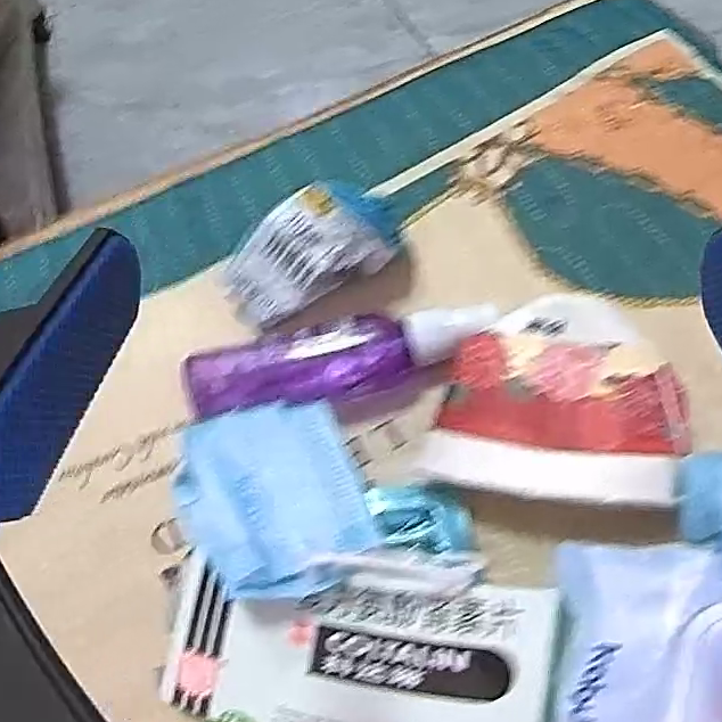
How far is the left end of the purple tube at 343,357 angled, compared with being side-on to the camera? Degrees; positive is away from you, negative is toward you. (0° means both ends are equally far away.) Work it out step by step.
Ends: left 185,389; right 498,316
Axis, right to left (right, down, forward): (-0.97, 0.25, -0.08)
Result: -3
